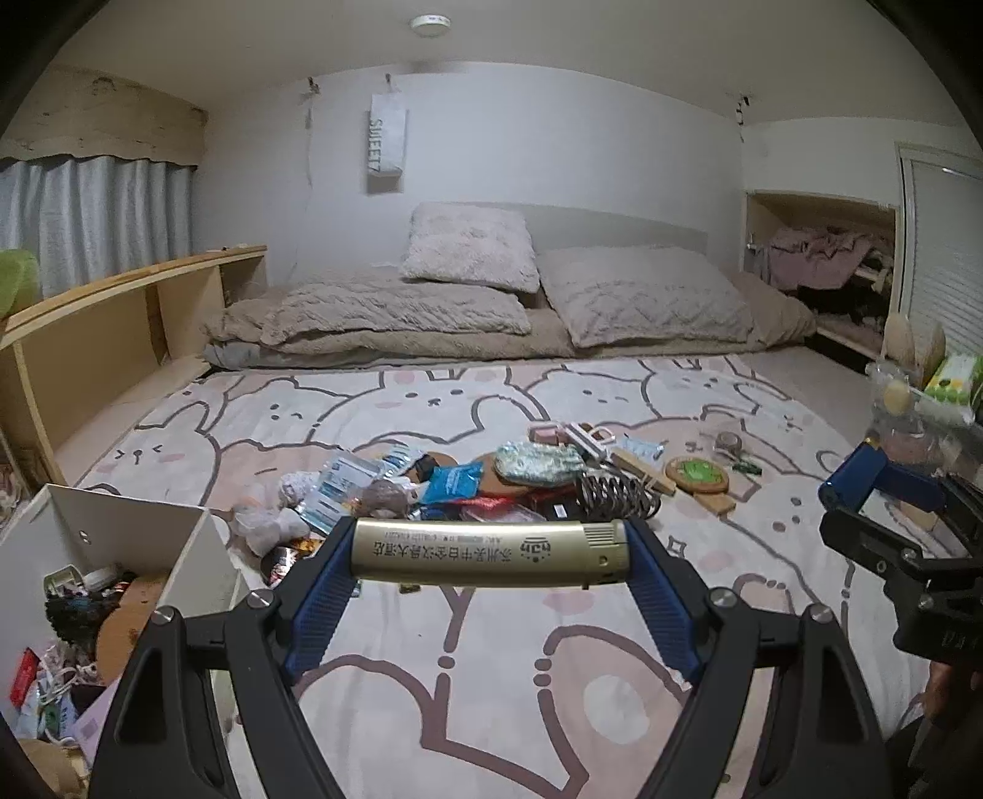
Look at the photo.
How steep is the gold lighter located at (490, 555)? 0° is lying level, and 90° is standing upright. 2 degrees
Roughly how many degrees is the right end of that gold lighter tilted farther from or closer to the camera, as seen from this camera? Closer by 3 degrees
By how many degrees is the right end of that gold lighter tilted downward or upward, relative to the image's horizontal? 0 degrees
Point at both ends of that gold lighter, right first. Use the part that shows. (628, 549) and (351, 549)
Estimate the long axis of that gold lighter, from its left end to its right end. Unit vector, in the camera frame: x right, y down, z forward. (1.00, -0.02, -0.04)
